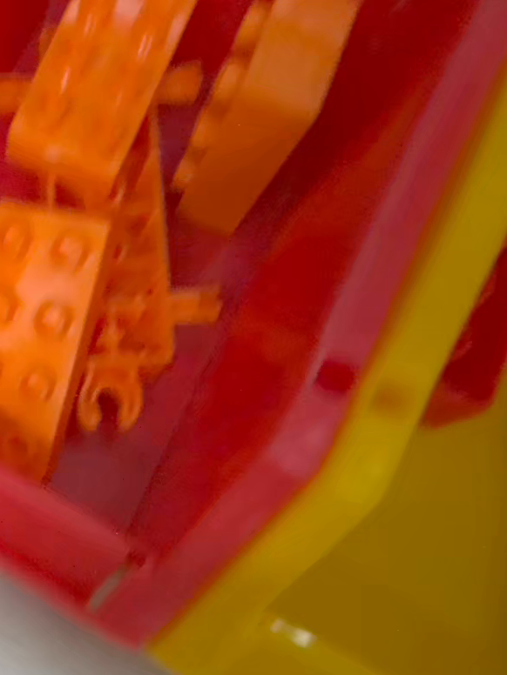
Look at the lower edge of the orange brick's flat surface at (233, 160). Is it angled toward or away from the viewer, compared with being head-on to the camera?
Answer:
away from the viewer
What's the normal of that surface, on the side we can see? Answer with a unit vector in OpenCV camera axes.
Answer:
x=-0.24, y=0.83, z=-0.50
